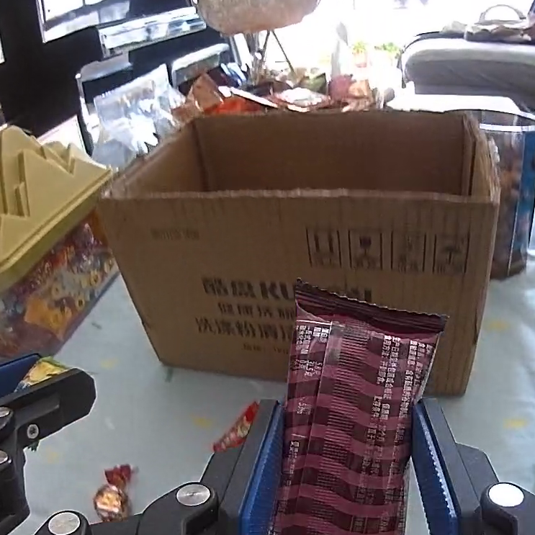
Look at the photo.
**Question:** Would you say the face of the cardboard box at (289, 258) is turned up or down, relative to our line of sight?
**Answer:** down

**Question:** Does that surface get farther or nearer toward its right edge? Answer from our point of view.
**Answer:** nearer

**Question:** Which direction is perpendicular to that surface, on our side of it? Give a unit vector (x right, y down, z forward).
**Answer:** [-0.31, 0.60, -0.74]

